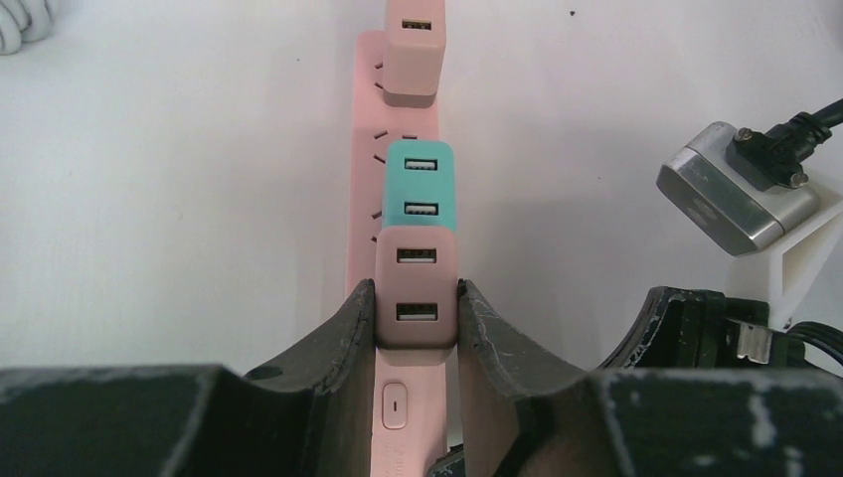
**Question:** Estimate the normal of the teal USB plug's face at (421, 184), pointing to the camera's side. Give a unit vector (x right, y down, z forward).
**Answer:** x=0.07, y=-0.32, z=-0.94

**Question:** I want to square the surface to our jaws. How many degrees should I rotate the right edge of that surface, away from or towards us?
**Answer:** Turn it 5 degrees towards us

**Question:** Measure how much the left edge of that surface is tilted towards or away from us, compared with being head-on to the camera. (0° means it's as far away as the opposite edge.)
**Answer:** 5 degrees towards us

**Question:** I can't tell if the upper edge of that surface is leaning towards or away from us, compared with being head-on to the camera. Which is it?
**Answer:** Away from us

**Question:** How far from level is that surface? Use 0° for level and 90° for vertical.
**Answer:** 2 degrees

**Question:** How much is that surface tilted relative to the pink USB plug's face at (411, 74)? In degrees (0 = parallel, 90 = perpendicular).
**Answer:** 83 degrees

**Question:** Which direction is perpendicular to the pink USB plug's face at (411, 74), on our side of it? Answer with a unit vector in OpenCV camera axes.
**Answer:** x=-0.02, y=0.90, z=-0.44

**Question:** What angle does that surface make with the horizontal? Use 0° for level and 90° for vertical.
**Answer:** 81 degrees

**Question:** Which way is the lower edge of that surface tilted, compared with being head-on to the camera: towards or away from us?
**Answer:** Away from us

